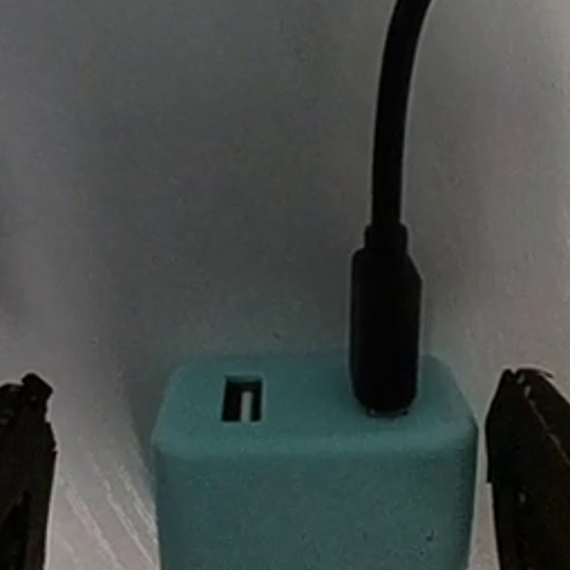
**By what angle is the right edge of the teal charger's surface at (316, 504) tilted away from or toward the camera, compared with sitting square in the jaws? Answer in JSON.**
{"direction": "none", "degrees": 0}

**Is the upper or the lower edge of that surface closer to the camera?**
upper

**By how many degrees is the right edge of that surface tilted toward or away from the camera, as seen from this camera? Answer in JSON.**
{"direction": "away", "degrees": 4}

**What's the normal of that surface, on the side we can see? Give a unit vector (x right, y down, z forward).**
(0.02, 0.35, -0.94)

